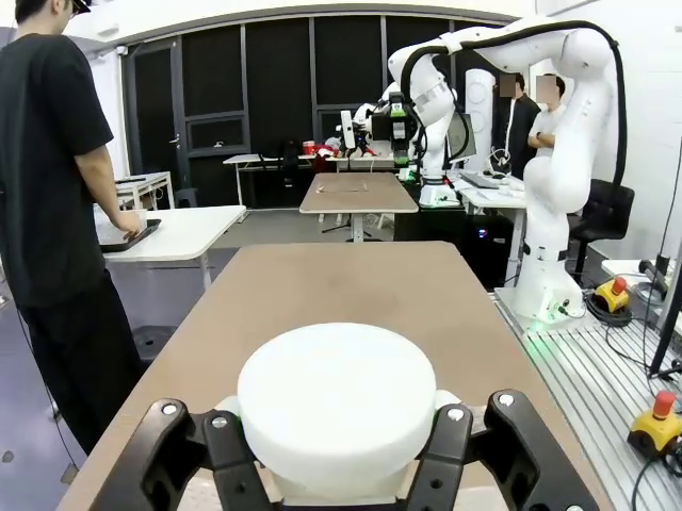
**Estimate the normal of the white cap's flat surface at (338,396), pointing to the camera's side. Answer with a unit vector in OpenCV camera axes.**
[-0.03, -0.89, -0.46]

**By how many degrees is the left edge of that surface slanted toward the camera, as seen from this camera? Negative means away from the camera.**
-3

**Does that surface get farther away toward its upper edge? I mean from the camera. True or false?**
True.

